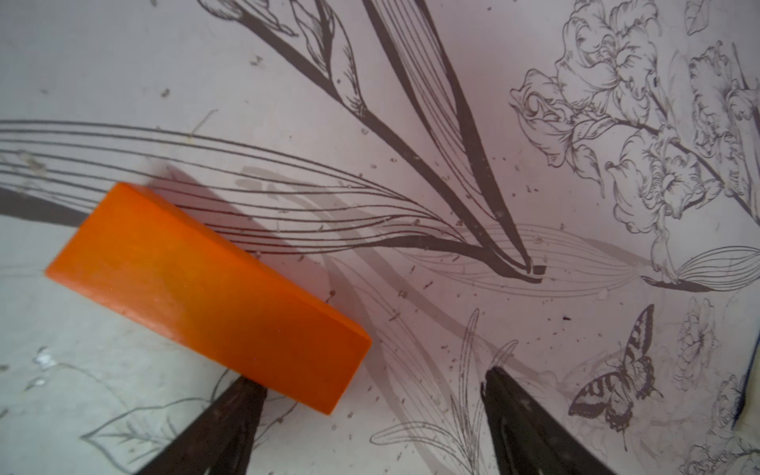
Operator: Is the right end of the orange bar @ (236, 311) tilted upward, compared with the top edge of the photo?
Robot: no
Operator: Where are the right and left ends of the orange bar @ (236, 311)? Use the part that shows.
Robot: (357, 375) and (73, 225)
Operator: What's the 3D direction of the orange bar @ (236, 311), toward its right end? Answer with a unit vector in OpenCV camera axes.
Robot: (0.78, 0.54, 0.32)
